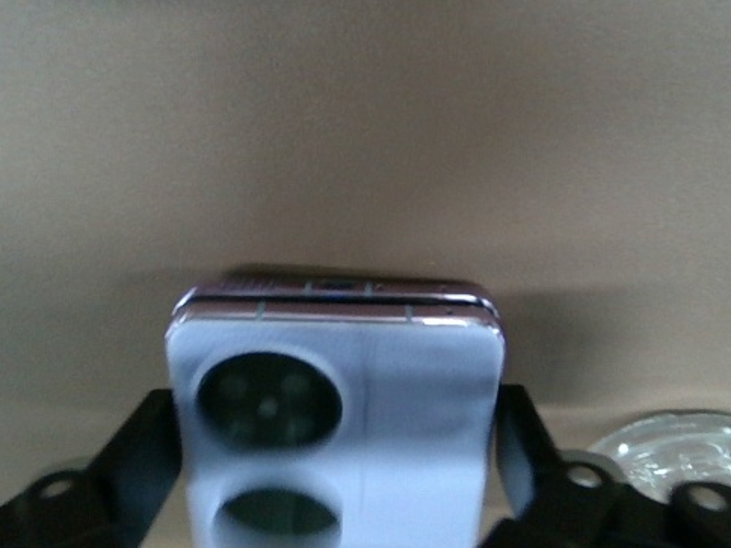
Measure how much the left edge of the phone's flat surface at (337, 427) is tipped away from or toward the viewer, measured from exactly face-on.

5° away.

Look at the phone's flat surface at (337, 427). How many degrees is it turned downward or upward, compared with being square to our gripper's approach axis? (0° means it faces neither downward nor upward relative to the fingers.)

12° down.

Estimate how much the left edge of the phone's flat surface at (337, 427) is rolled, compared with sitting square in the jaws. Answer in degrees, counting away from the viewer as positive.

1

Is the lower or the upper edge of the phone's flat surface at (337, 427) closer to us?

Upper.

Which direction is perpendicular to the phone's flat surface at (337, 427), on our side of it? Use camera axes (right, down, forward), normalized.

(-0.03, 0.45, -0.89)

